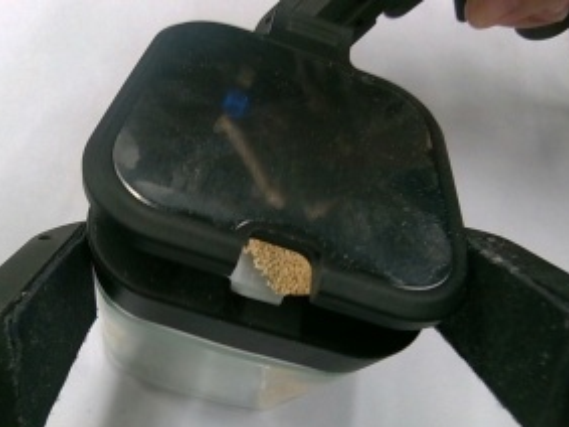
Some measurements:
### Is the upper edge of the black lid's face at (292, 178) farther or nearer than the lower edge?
farther

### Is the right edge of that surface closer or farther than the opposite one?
farther

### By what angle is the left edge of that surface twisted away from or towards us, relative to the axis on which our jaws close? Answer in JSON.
{"direction": "towards", "degrees": 11}

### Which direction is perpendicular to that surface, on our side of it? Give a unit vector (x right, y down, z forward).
x=0.31, y=-0.57, z=-0.76

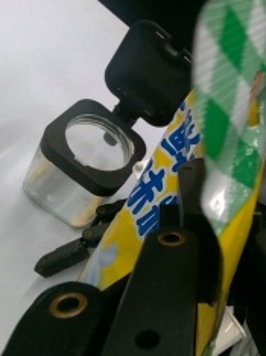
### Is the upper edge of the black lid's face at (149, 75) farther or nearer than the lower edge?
nearer

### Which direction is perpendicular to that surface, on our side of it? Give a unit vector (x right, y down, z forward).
x=-0.37, y=0.53, z=-0.76

